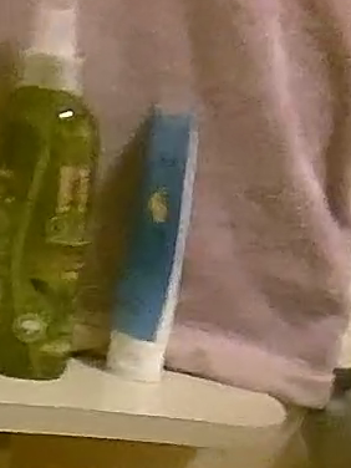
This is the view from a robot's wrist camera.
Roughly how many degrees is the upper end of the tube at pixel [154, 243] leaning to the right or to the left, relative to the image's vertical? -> Right by 9°.
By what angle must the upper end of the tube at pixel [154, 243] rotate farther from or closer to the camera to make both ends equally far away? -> 0°.
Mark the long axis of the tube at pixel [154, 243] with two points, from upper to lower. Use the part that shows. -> [174, 109] and [130, 379]
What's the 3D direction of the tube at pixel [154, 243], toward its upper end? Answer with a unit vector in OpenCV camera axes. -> x=0.20, y=-0.98, z=0.01
